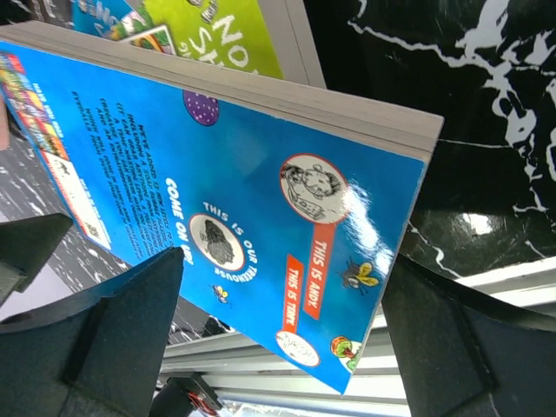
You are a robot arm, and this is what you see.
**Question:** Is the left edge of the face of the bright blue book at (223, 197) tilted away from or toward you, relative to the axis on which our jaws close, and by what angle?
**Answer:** away by 31°

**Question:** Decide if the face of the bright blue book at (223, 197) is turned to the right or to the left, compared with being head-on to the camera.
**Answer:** left

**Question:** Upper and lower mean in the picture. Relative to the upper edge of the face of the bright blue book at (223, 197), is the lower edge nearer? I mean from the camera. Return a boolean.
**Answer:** false

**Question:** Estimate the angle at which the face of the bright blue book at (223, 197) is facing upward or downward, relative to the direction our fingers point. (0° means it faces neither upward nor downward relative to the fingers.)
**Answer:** up by 11°

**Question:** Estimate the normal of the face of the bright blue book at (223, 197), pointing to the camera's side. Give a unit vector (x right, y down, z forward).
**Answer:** [-0.51, 0.53, -0.67]

